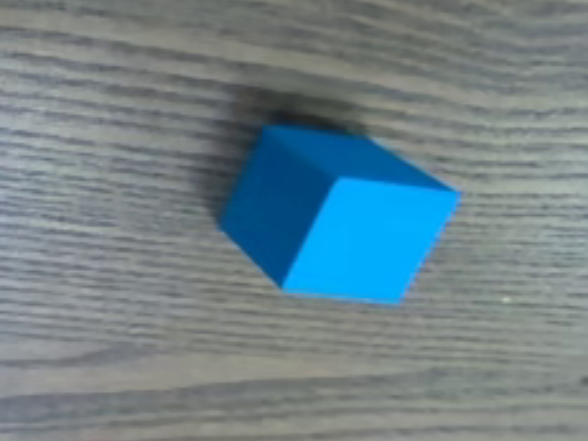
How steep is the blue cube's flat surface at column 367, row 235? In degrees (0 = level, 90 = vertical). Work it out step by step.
Normal (right, down, forward): x=0.48, y=0.46, z=-0.75
Up: x=0.50, y=0.47, z=-0.72
Result: 2 degrees

